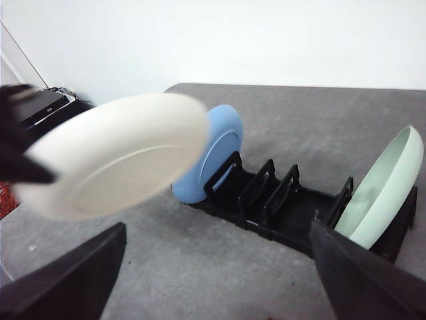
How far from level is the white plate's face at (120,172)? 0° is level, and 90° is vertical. 62 degrees.
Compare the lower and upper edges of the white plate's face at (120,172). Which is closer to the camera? The upper edge.
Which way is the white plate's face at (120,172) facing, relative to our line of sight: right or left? Right.
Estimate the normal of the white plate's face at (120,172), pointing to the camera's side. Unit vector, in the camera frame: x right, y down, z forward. x=0.57, y=0.70, z=-0.43
